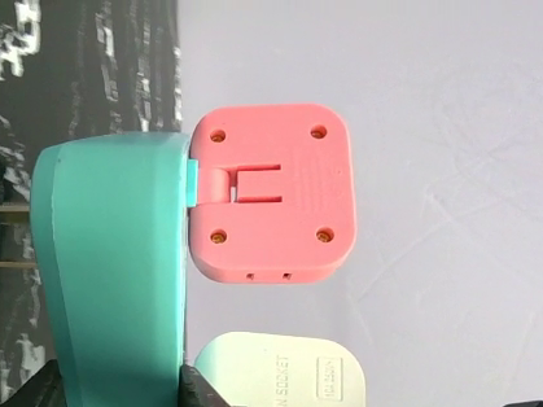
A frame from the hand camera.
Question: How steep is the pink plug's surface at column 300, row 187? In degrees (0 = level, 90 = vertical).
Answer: 79°

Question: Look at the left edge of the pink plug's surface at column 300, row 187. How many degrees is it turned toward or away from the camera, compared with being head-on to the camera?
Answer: 9° toward

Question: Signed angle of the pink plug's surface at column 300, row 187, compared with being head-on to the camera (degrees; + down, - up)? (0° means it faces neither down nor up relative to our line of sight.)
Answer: -23

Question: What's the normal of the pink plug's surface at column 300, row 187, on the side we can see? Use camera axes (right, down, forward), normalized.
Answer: [0.10, -0.37, -0.93]

